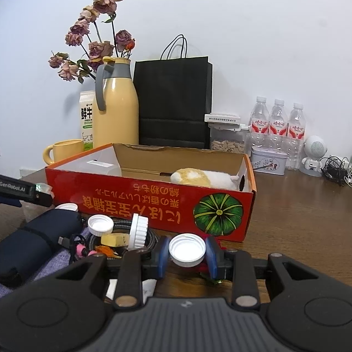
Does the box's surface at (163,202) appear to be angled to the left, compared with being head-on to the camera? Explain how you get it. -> Normal (right, down, forward): x=-0.27, y=0.34, z=-0.90
Result: yes
